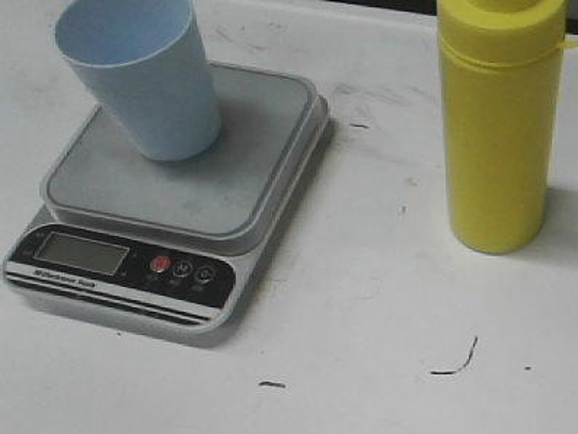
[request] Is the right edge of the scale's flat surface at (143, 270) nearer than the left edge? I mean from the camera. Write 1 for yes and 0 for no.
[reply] 1
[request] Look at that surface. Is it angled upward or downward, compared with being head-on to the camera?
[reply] upward
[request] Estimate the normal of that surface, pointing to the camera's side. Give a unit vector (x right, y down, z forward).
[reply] x=-0.25, y=-0.55, z=-0.80
